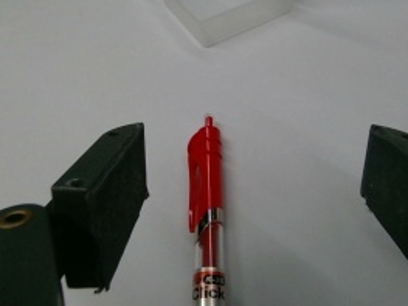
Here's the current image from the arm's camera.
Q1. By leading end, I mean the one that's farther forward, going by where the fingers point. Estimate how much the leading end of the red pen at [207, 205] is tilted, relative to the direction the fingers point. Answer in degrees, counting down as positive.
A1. -30

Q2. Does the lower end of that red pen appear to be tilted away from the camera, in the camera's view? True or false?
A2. false

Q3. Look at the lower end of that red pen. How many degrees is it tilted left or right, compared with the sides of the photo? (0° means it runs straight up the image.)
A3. right by 3°

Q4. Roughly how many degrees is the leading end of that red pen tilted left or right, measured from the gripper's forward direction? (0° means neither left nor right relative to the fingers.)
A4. left by 4°

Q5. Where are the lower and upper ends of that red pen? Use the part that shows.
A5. [211, 305] and [203, 117]

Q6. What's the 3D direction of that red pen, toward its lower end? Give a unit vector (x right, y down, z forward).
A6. [0.04, 0.80, -0.59]

